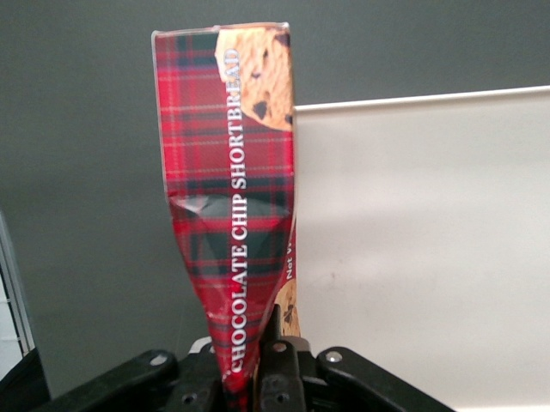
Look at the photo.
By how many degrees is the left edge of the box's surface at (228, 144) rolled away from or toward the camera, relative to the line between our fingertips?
3° away

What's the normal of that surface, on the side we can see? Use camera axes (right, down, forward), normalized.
(-0.06, 0.10, -0.99)

